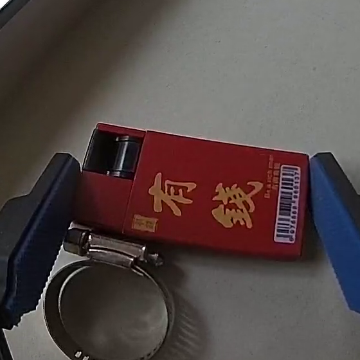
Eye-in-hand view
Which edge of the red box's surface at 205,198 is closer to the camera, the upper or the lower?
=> lower
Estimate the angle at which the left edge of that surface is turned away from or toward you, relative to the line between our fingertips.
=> 0°
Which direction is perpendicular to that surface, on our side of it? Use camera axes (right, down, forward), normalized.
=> x=-0.02, y=-0.26, z=-0.97
